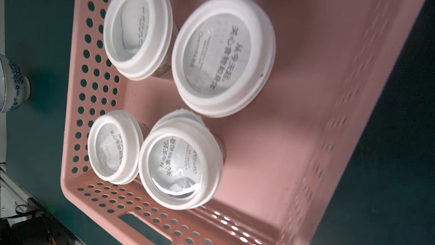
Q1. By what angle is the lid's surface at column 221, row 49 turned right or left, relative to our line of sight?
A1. left by 15°

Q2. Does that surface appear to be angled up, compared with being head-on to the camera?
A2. yes

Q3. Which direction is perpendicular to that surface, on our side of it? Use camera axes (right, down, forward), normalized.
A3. (-0.22, -0.18, -0.96)

